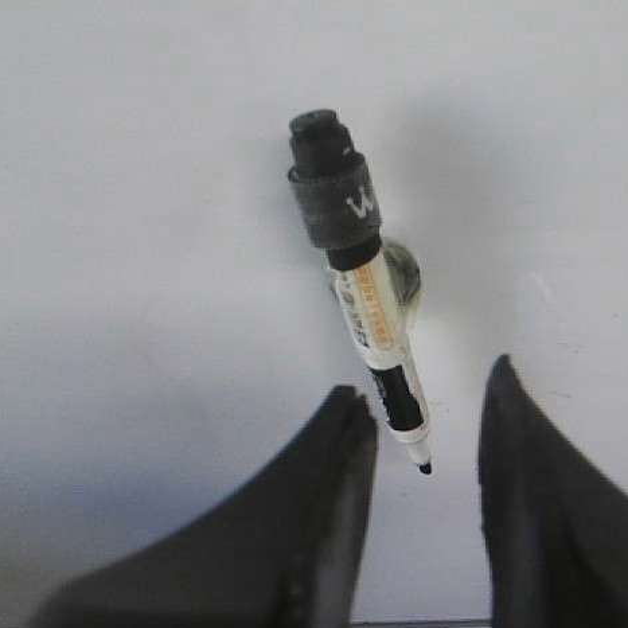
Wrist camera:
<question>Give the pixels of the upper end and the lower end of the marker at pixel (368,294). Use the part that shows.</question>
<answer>(308,112) and (426,474)</answer>
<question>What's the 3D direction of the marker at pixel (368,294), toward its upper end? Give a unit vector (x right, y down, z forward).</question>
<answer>(-0.30, -0.77, -0.56)</answer>
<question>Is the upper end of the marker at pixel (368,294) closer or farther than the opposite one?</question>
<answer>Closer.</answer>
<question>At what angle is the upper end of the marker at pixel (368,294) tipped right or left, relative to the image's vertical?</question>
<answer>Left by 18°.</answer>
